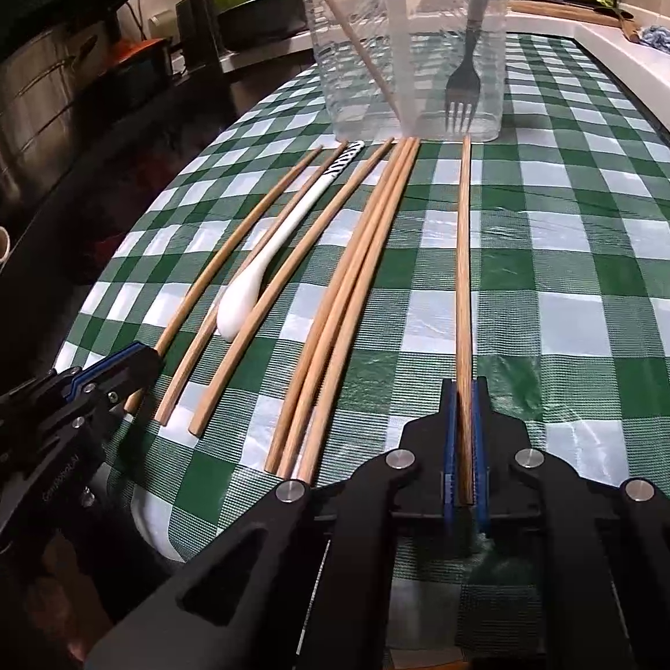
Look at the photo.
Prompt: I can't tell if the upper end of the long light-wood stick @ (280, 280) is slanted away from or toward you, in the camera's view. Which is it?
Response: away from me

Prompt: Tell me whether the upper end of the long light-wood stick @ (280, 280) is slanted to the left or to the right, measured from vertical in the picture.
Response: to the right

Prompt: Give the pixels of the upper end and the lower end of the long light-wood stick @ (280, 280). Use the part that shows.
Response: (391, 139) and (194, 435)

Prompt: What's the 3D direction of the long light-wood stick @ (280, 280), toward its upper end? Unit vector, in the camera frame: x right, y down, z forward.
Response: [0.42, -0.81, 0.40]

